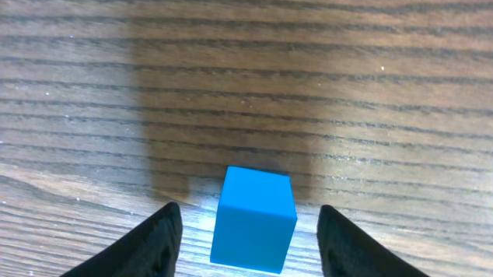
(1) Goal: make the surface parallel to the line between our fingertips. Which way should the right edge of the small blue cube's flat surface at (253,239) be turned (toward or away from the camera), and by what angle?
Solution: turn it away from the camera by 1 deg
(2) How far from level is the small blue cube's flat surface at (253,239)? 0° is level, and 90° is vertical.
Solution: 3 deg
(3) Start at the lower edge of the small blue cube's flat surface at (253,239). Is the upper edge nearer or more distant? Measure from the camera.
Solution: nearer
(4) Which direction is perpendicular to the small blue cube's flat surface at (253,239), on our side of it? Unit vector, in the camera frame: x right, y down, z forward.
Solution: [-0.03, 0.27, -0.96]
